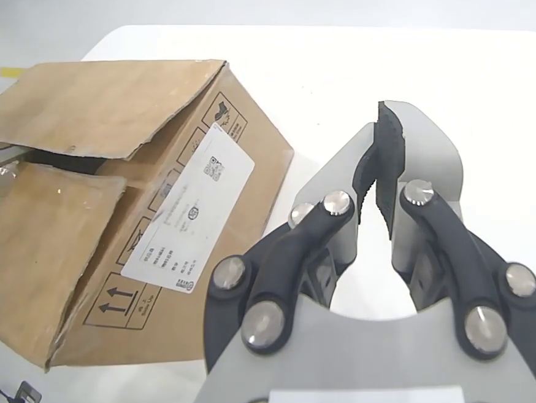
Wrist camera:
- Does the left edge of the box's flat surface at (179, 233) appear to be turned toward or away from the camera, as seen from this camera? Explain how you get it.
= Normal (right, down, forward): x=0.81, y=0.19, z=-0.55
Result: Toward
